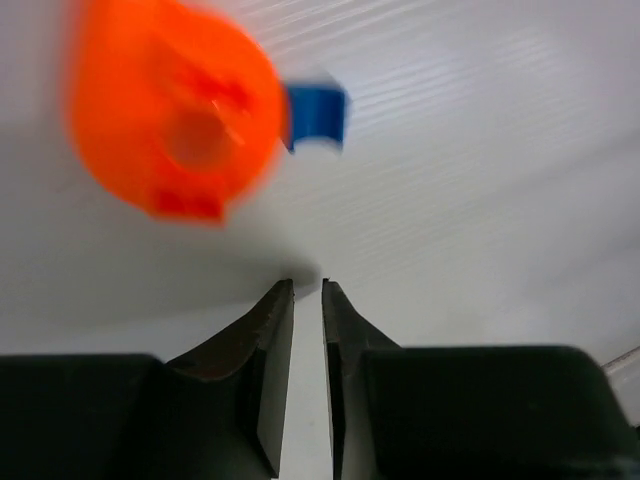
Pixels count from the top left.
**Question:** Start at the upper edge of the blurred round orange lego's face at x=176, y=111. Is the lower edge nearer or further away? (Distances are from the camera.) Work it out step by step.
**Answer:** Normal (right, down, forward): [0.37, 0.58, -0.73]
Result: further away

